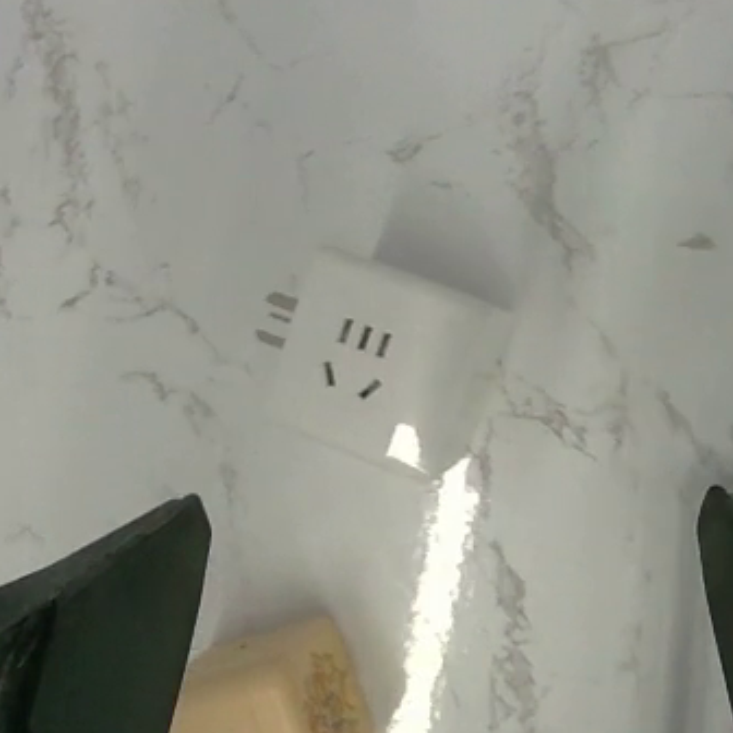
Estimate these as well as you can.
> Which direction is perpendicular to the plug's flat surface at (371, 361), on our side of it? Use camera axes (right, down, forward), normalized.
[-0.37, -0.01, -0.93]
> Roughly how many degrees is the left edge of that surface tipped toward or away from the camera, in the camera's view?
21 degrees away
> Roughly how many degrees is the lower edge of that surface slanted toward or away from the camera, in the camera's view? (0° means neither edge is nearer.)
1 degree toward
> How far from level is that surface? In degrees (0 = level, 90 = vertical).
6 degrees
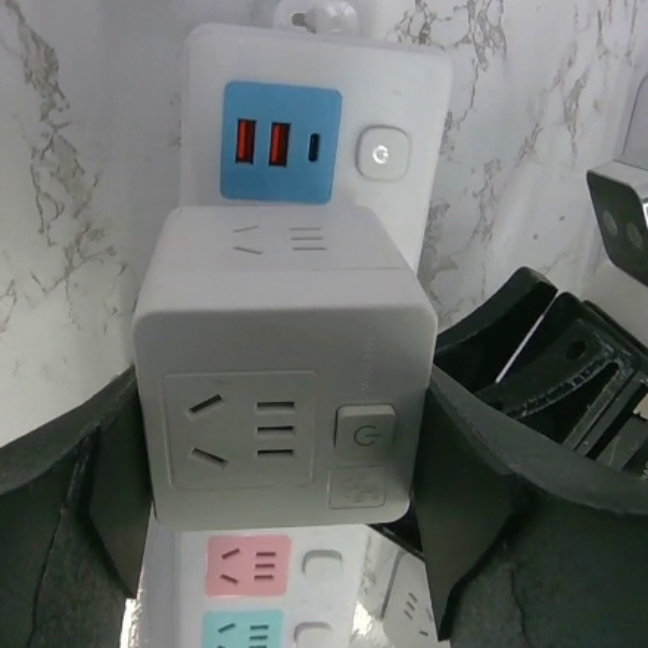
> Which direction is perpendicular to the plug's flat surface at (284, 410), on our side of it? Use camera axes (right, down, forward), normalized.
[0.13, 0.47, -0.87]
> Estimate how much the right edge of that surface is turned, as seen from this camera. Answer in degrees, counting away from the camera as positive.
5
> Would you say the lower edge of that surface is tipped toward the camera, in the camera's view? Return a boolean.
false
